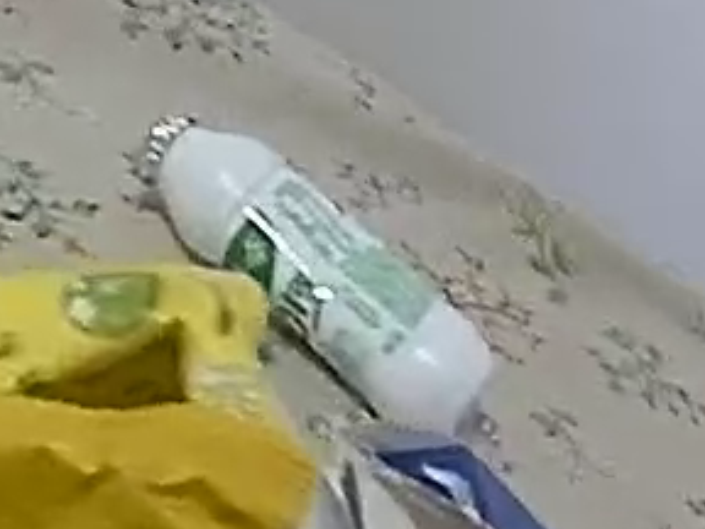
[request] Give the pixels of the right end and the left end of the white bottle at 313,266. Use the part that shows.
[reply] 471,406 and 149,134
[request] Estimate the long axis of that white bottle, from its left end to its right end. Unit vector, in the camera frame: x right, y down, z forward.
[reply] x=0.78, y=0.61, z=-0.11
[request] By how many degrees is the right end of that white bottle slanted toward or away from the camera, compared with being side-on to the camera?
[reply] 8° toward the camera.
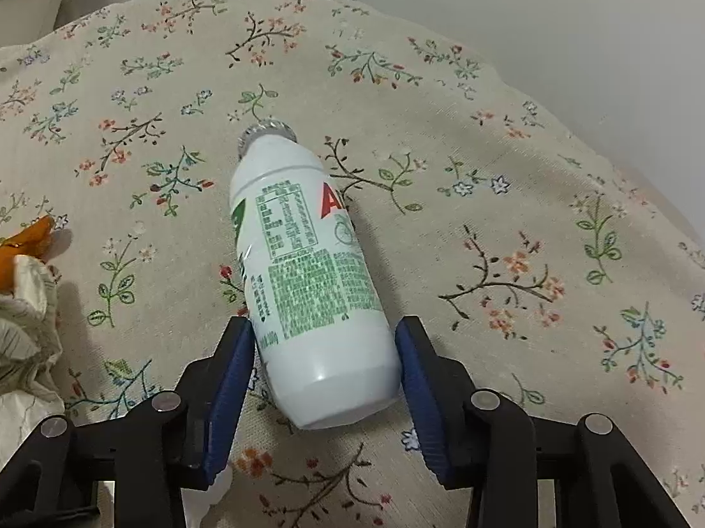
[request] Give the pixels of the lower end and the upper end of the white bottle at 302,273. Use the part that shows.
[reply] 349,424 and 259,119
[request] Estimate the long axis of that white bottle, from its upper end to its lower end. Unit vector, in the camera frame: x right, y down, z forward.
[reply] x=0.31, y=0.84, z=-0.45
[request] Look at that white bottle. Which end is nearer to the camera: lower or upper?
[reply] The lower end.
